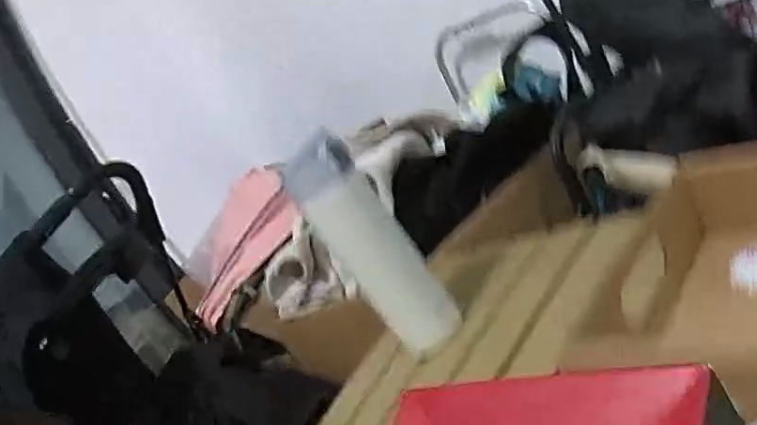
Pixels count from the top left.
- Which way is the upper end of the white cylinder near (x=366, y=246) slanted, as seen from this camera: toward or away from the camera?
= Toward the camera
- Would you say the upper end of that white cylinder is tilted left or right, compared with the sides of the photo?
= Left
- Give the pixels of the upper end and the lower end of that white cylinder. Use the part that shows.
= (x=296, y=148) and (x=441, y=344)
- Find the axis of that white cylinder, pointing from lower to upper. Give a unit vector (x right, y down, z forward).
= (-0.57, -0.79, -0.22)
